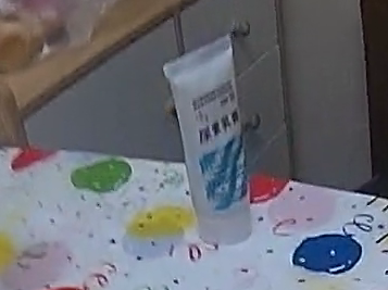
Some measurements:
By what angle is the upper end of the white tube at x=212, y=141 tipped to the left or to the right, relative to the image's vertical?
Left by 8°

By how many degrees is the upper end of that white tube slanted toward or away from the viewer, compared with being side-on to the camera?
Toward by 21°

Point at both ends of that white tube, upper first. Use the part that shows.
x=197, y=39 and x=226, y=244

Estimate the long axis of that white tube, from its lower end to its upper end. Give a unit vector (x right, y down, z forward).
[-0.14, -0.92, -0.36]

